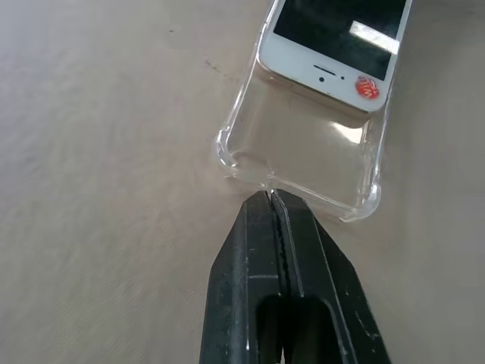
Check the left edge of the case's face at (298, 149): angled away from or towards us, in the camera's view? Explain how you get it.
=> Normal (right, down, forward): (0.16, -0.30, -0.94)
Result: towards us
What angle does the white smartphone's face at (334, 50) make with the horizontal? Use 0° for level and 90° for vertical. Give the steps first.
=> Normal (right, down, forward): (0.14, -0.27, -0.95)
Up: (0.17, -0.32, -0.93)
Result: 4 deg
